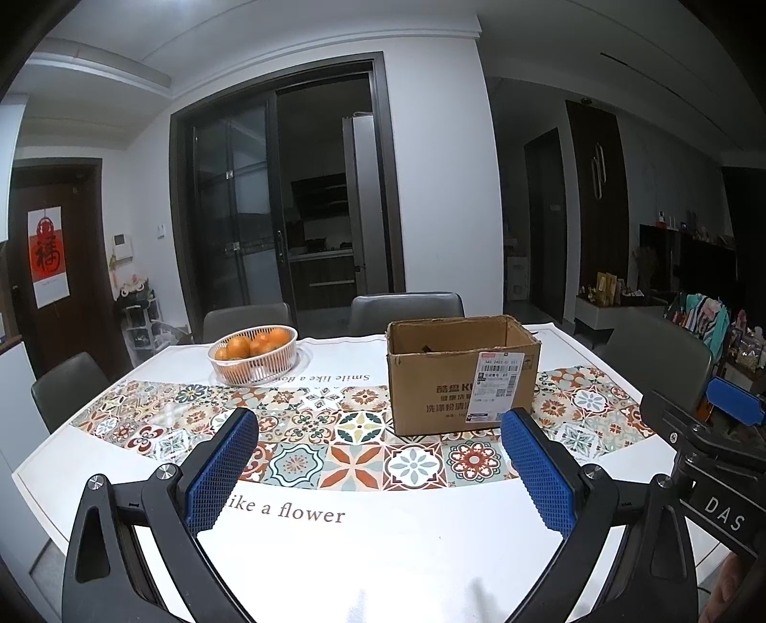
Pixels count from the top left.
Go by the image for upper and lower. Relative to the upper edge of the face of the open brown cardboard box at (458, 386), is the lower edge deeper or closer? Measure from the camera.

deeper

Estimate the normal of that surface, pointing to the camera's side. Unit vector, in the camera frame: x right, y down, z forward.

[-0.04, 0.30, -0.95]

